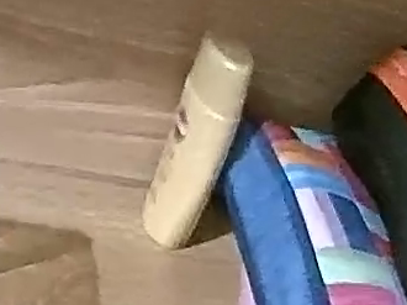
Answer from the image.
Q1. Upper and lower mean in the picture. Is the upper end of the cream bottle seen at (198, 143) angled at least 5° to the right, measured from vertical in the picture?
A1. Yes.

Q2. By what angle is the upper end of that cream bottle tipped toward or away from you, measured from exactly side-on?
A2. 27° toward.

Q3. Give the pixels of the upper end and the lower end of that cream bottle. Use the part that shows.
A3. (228, 38) and (161, 245)

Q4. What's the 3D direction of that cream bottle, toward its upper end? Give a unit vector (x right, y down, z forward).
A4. (0.31, -0.83, -0.46)

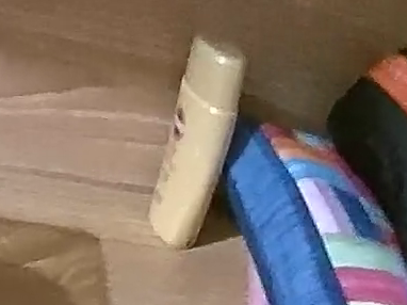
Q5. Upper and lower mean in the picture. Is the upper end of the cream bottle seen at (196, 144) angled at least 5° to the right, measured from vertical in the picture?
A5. Yes.

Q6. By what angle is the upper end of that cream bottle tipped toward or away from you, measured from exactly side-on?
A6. 25° toward.

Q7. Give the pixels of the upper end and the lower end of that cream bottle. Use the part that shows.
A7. (222, 41) and (164, 245)

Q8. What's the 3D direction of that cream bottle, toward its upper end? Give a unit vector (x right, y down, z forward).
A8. (0.30, -0.85, -0.43)

